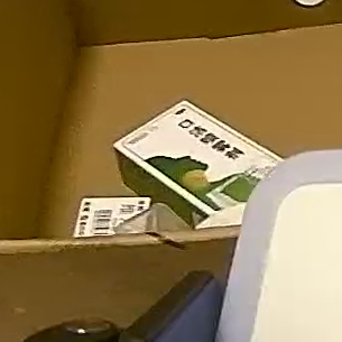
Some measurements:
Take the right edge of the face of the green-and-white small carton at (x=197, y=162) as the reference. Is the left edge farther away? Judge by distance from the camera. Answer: Yes.
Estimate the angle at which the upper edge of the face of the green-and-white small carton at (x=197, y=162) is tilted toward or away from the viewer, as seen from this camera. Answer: Away from the viewer by 48°.
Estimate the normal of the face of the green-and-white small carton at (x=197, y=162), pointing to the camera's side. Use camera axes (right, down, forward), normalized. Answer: [-0.17, -0.73, -0.66]
